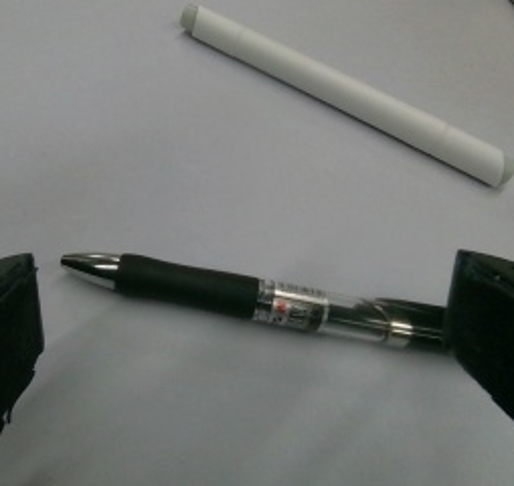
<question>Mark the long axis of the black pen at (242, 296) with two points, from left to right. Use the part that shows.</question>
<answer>(61, 260) and (443, 335)</answer>
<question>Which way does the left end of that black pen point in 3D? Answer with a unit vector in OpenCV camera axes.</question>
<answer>[-0.97, -0.20, -0.16]</answer>
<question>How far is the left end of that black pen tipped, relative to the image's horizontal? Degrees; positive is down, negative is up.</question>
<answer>-11</answer>
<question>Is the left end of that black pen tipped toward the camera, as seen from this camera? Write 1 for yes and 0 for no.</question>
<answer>1</answer>
